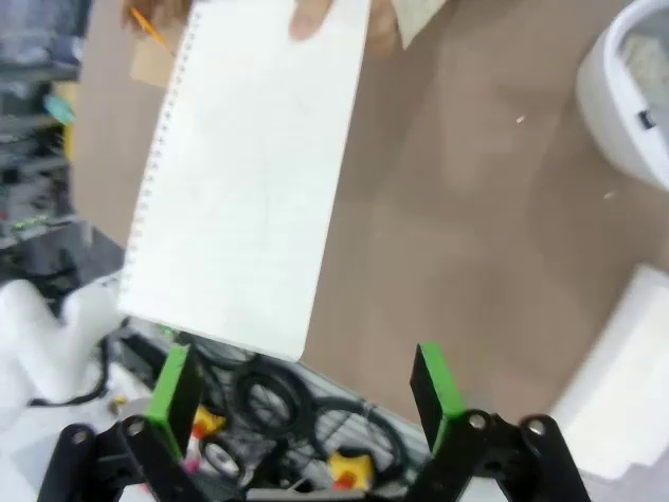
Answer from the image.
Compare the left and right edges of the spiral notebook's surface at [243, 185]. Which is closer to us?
right

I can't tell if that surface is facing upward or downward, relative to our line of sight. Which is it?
up

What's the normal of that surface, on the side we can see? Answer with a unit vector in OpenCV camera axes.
x=-0.14, y=-0.12, z=-0.98

